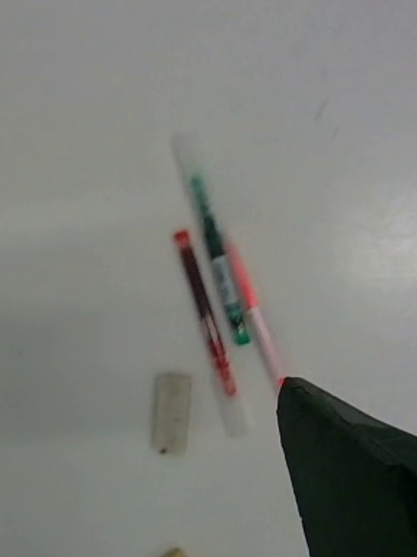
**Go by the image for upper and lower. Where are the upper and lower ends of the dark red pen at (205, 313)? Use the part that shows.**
(179, 230) and (231, 396)

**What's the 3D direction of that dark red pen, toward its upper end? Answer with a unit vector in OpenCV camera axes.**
x=-0.30, y=-0.95, z=0.00

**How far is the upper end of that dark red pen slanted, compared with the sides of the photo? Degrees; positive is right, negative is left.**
-18

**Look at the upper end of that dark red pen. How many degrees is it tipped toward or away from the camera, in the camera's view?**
Toward the camera by 3 degrees

